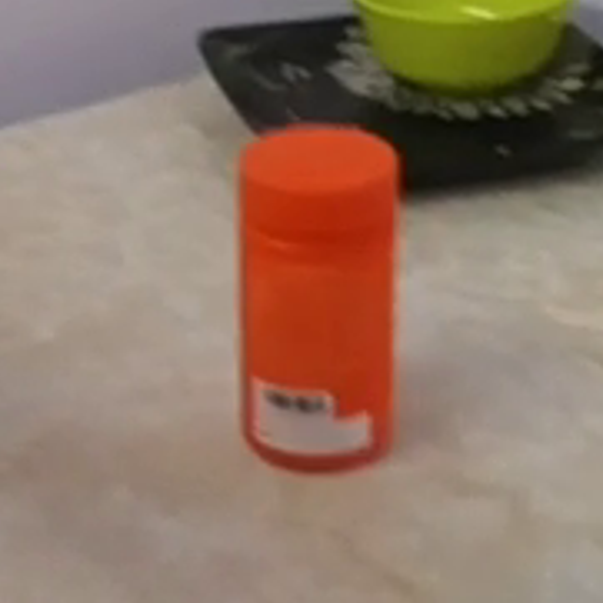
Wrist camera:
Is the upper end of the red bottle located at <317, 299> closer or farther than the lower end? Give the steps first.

Ends: upper <314, 127>; lower <319, 471>
Axis, lower to upper (right, down, forward): (-0.02, -0.90, -0.45)
Result: Closer.

